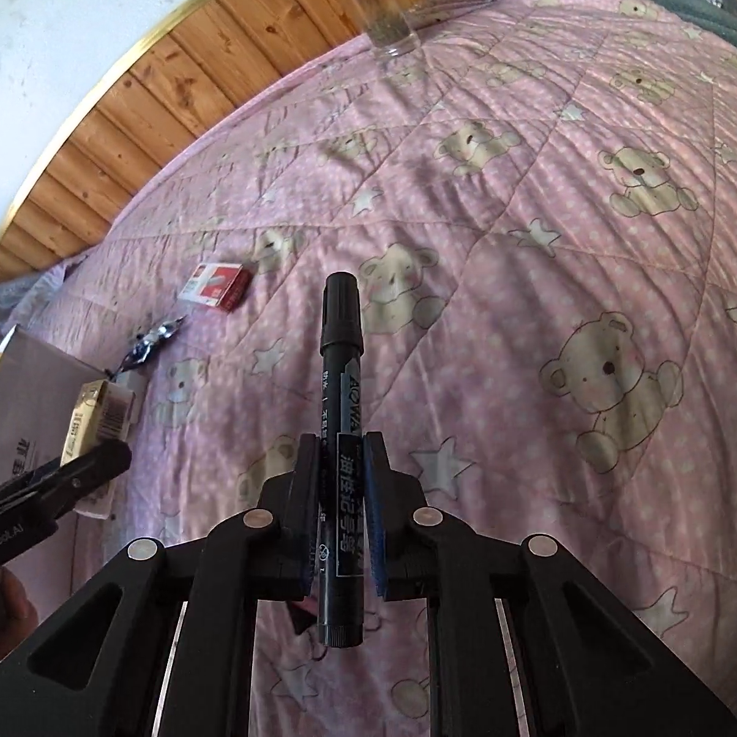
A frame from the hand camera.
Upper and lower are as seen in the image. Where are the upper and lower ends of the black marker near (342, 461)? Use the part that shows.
(340, 272) and (342, 647)
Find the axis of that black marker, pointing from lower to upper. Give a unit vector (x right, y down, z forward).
x=-0.04, y=-0.90, z=0.43
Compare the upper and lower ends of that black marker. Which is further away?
the upper end
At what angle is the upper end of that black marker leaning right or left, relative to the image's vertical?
0°
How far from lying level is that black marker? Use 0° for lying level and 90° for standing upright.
2°
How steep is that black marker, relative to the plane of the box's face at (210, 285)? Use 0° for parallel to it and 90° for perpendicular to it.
3°
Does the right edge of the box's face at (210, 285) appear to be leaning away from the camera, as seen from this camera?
no
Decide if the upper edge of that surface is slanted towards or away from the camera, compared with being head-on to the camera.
away from the camera
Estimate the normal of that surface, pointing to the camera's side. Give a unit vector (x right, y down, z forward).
x=-0.43, y=-0.42, z=-0.80
